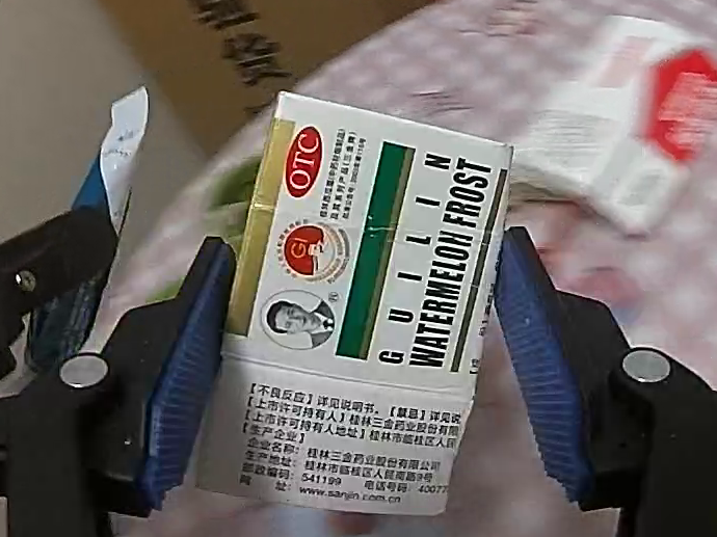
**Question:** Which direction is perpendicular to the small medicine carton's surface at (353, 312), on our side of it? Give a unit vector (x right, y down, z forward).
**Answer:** [0.14, 0.09, -0.99]

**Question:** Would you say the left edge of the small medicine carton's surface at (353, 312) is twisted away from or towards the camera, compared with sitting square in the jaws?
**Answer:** Towards

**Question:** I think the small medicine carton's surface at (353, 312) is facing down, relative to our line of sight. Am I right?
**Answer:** Yes

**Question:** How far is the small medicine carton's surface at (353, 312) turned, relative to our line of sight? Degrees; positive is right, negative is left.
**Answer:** 8

